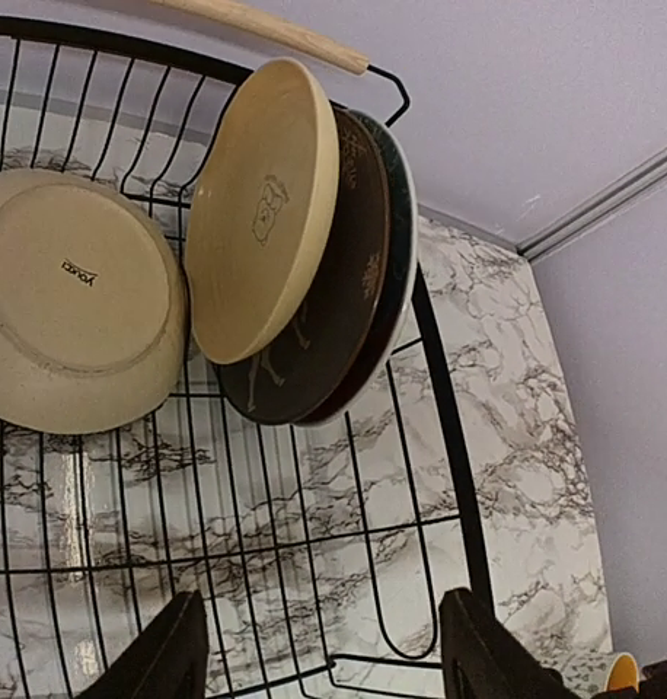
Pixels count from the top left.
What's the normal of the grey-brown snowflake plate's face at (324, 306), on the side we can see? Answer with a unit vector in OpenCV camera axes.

x=-0.79, y=-0.13, z=-0.60

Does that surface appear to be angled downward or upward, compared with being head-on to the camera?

Up

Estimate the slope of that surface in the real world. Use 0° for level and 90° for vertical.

86°

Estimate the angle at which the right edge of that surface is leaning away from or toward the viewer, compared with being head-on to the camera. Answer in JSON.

{"direction": "toward", "degrees": 54}

